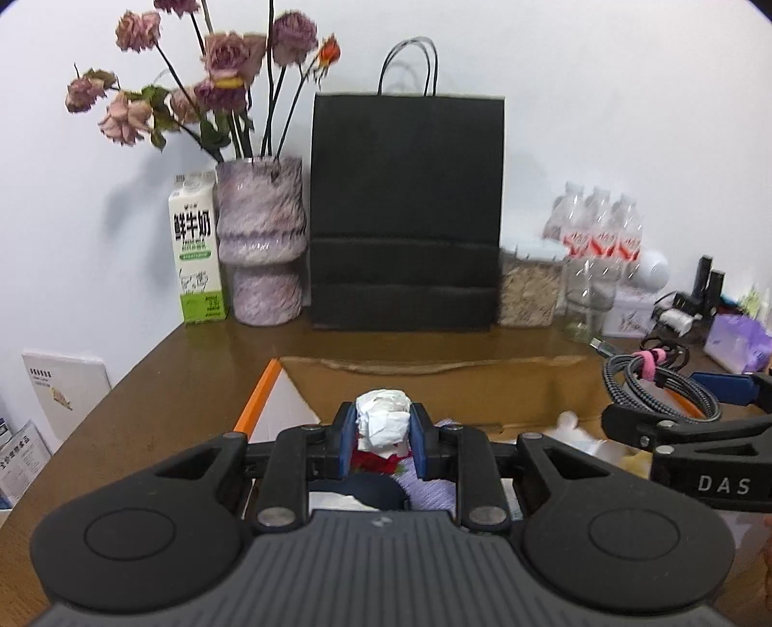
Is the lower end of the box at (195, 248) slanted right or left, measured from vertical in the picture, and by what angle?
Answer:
7° right
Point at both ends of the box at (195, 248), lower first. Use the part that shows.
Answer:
(208, 321) and (188, 173)
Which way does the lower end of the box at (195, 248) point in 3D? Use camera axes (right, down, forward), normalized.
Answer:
x=0.02, y=0.94, z=0.34
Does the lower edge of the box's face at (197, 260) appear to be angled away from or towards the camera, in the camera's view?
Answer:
away from the camera
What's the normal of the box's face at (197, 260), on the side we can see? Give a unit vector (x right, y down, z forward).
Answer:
x=0.25, y=0.34, z=-0.91
